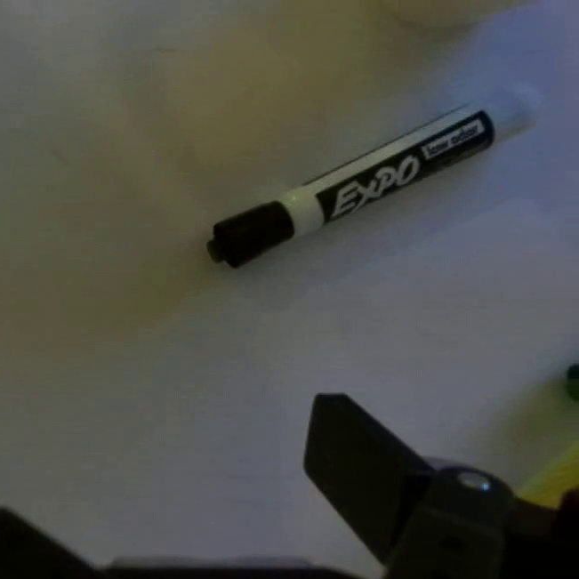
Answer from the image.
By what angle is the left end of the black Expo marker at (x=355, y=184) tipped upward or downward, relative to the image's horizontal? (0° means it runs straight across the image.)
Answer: 26° down.
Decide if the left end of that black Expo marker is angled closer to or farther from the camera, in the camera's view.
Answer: Closer.
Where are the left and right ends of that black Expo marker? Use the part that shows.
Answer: (x=210, y=254) and (x=539, y=96)
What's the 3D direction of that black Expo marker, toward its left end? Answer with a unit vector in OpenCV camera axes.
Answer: [-0.84, 0.43, -0.33]
